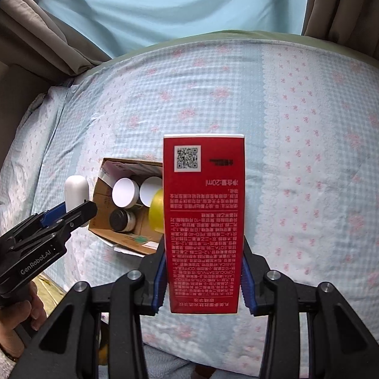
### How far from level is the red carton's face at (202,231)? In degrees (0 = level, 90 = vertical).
19°

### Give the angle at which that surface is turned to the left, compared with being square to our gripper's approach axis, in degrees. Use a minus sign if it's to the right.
3

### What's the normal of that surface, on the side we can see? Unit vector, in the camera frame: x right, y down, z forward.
[-0.11, 0.05, -0.99]

